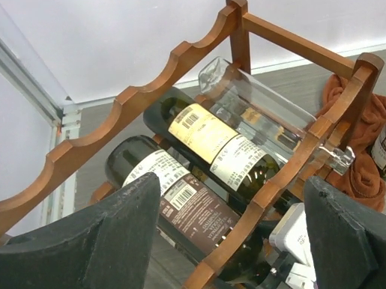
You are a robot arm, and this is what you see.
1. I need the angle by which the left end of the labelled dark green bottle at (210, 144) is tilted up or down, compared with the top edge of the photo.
Up by 38°.
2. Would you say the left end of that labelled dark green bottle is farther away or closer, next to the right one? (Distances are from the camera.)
Farther away.
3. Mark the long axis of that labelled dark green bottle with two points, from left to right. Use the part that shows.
(154, 99) and (265, 187)
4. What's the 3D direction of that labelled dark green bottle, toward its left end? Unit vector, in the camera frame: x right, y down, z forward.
[-0.71, -0.58, 0.40]
